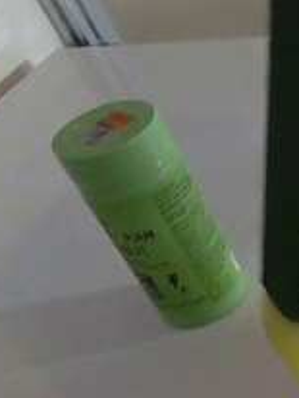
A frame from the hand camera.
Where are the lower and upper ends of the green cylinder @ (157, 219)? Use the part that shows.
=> (219, 317) and (88, 111)
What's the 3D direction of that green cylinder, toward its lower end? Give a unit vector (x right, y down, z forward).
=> x=0.45, y=0.79, z=0.43
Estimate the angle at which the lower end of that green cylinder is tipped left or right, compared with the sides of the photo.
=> right by 32 degrees
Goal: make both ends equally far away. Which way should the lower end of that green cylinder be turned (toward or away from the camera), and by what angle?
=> turn it toward the camera by 27 degrees
